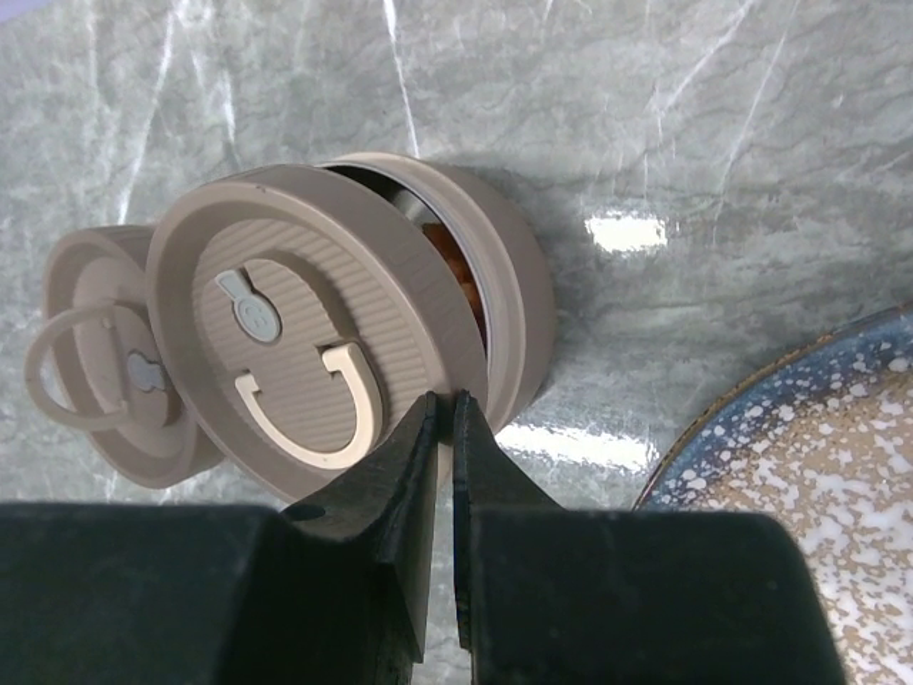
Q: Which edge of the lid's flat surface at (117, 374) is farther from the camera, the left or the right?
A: the left edge
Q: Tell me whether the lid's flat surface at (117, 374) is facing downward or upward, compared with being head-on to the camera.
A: downward
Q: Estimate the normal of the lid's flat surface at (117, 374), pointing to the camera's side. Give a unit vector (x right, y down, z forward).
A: (-0.57, 0.29, -0.77)
